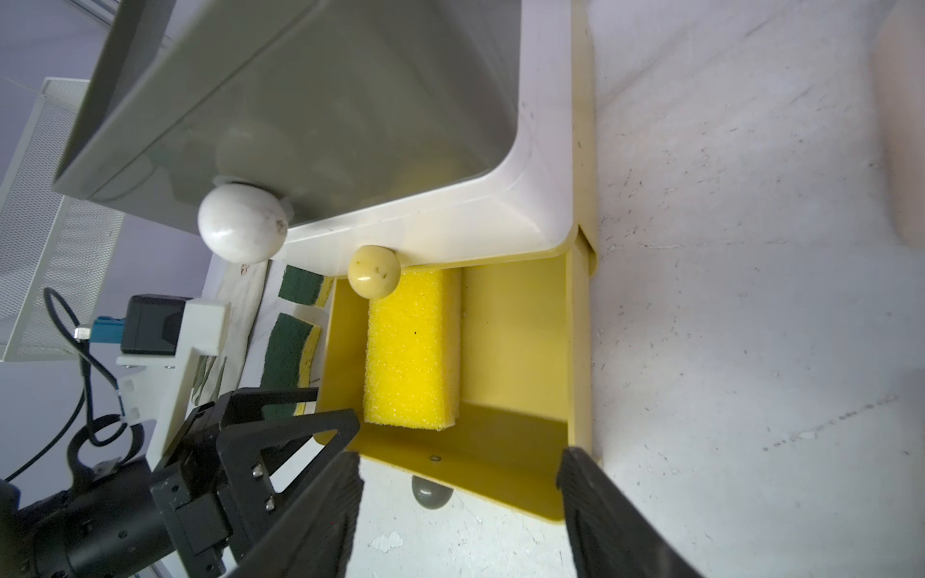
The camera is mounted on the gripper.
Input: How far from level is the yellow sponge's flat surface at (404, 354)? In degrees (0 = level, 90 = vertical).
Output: 3 deg
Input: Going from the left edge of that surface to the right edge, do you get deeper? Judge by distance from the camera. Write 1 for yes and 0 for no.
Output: 0
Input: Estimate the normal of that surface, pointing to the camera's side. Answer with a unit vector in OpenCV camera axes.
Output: (-0.48, -0.19, -0.86)
